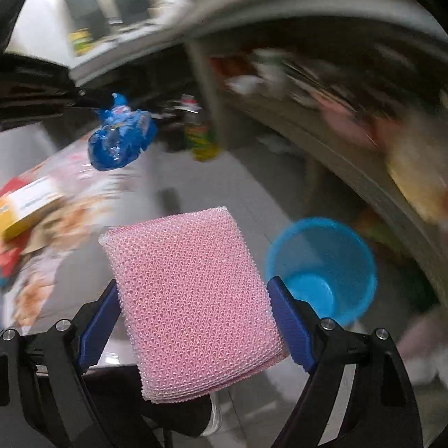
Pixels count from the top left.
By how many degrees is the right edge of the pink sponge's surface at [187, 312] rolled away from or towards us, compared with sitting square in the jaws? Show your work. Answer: Normal (right, down, forward): (0.24, -0.52, -0.82)
Line between the fingertips: (0.99, 0.00, 0.14)
Result: Away by 7°
